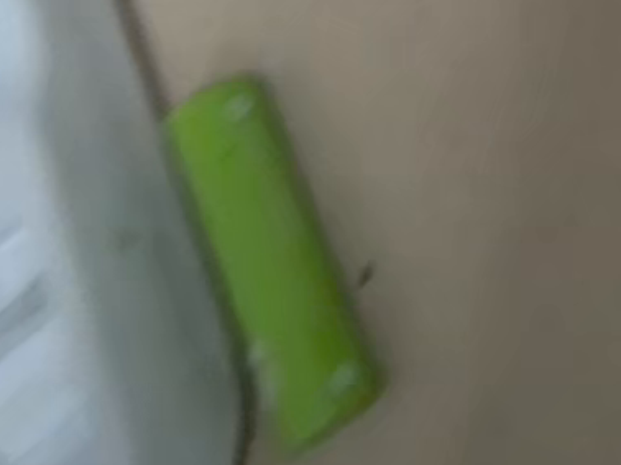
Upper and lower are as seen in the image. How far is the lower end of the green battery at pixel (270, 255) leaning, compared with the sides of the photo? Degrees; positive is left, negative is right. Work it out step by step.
Ends: lower (332, 433); upper (210, 85)
Result: -19

